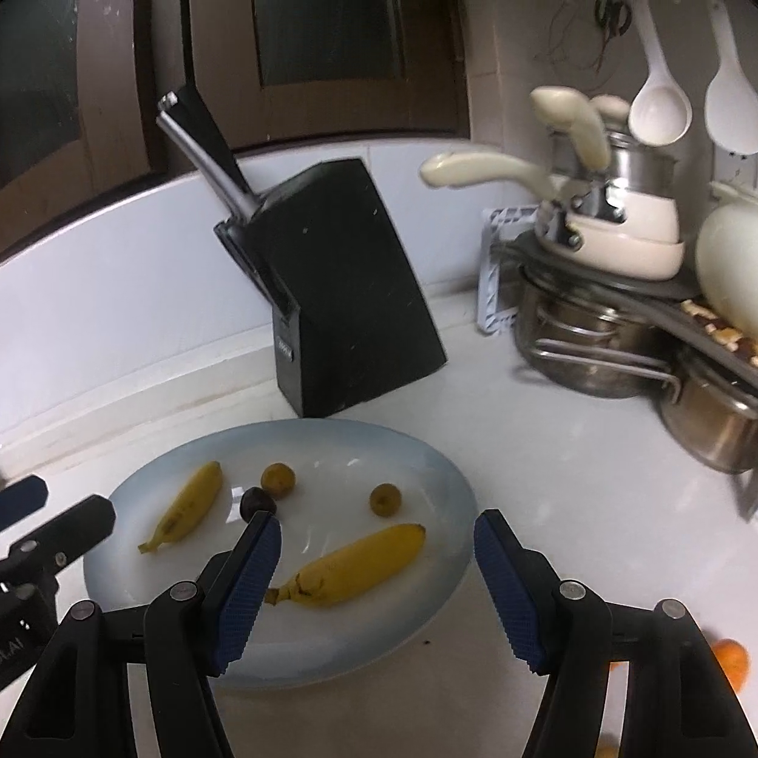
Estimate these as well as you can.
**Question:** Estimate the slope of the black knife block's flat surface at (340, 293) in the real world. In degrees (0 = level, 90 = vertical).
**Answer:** 89°

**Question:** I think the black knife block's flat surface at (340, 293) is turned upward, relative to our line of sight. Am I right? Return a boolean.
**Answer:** False

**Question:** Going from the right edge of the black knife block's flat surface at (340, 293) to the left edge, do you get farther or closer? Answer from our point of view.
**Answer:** Closer

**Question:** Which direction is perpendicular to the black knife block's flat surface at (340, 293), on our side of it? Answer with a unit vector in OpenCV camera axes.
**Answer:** x=0.49, y=0.47, z=-0.73

